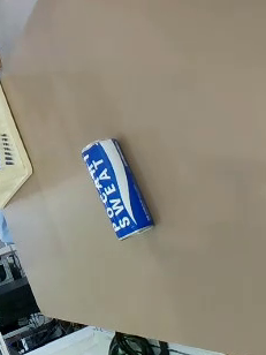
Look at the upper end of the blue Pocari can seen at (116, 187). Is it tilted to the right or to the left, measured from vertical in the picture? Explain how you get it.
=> Ends: upper (95, 141); lower (137, 233)
Result: To the left
